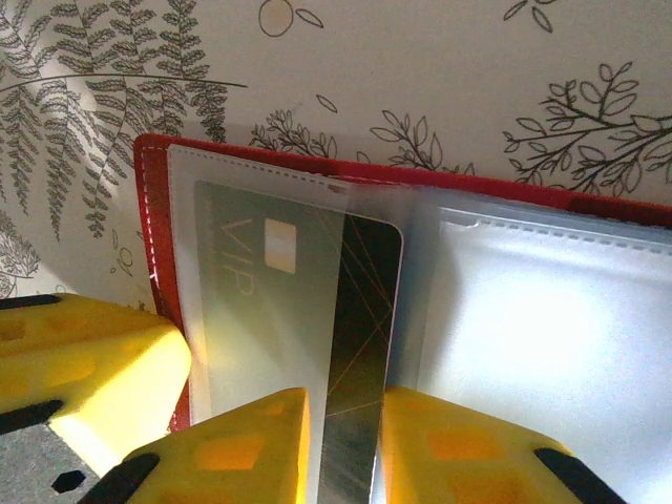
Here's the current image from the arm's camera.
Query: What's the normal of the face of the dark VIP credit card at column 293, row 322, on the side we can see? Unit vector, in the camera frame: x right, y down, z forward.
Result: (-0.55, 0.31, -0.77)
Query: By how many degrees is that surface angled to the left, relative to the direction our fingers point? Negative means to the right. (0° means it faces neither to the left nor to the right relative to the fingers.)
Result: 34
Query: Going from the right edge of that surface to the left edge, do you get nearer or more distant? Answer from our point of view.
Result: More distant
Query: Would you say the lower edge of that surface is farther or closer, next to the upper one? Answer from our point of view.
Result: Farther
